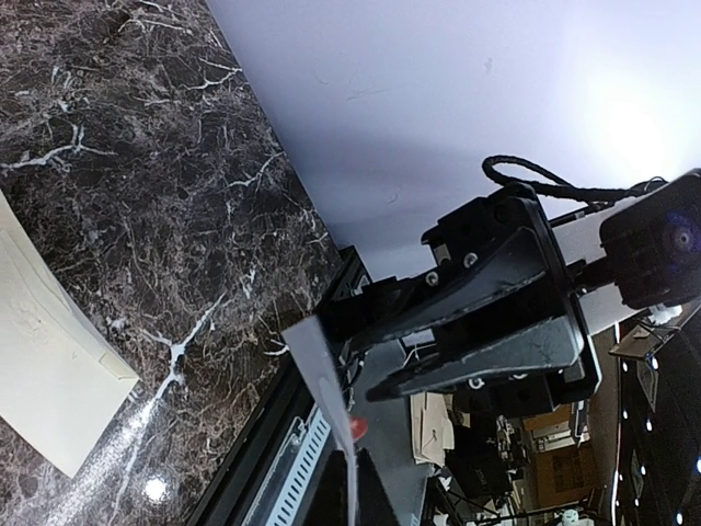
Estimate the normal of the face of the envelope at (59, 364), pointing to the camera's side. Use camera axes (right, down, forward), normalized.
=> x=0.87, y=-0.29, z=-0.40
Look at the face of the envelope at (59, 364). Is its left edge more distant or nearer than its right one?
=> Nearer.
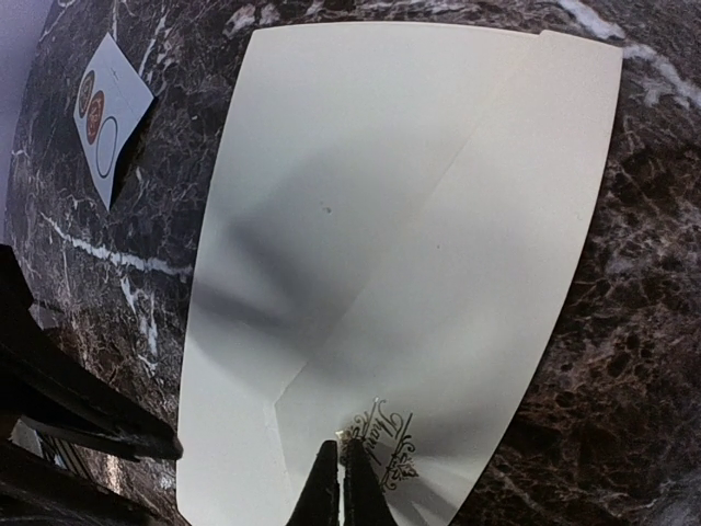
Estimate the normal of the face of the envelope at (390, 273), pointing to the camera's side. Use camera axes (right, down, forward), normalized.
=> x=-0.50, y=0.03, z=-0.87
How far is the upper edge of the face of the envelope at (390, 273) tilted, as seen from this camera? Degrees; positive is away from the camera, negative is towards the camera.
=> -3
